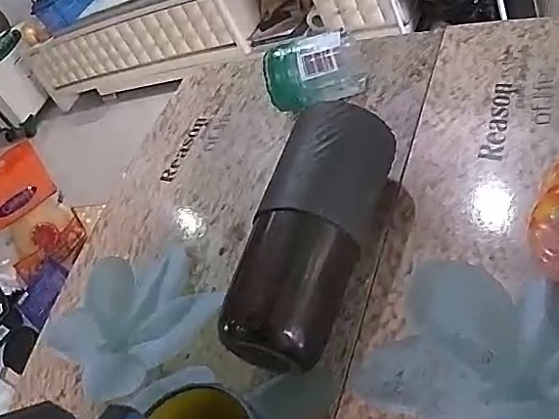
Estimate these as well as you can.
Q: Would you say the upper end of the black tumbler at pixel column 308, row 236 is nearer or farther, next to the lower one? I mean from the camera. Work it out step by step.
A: Ends: upper column 356, row 105; lower column 265, row 368
Axis, lower to upper (right, down, forward): (0.33, -0.86, 0.39)
Result: farther
